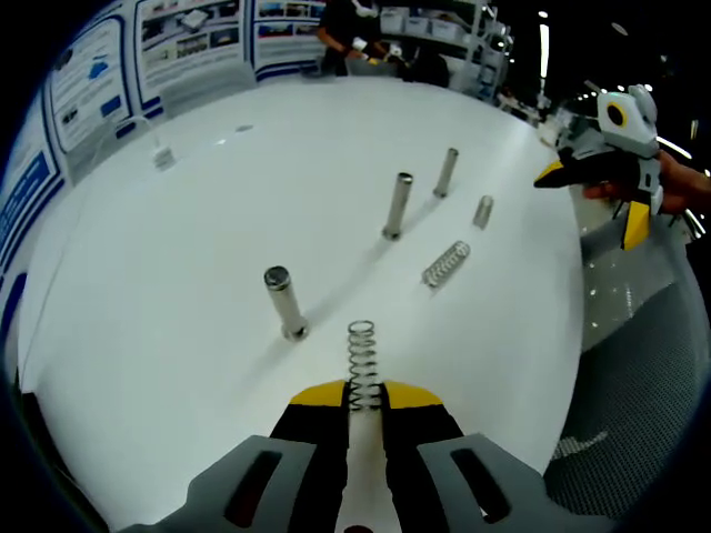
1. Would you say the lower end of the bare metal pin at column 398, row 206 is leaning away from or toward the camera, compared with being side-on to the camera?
away from the camera
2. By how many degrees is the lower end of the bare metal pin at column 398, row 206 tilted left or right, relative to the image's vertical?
left by 14 degrees
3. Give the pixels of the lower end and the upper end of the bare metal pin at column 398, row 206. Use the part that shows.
column 389, row 239 and column 406, row 173
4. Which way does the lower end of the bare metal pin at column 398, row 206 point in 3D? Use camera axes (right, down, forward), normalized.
x=-0.07, y=0.61, z=0.79
